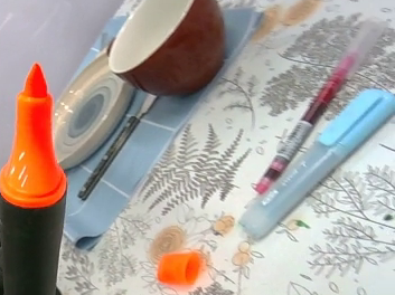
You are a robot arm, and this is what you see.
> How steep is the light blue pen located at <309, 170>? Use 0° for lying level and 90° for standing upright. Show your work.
Ends: right <388, 92>; left <245, 234>
Axis, left to right (right, down, forward): x=0.64, y=-0.77, z=0.01
Up: x=-0.60, y=-0.54, z=-0.59
Result: 2 degrees
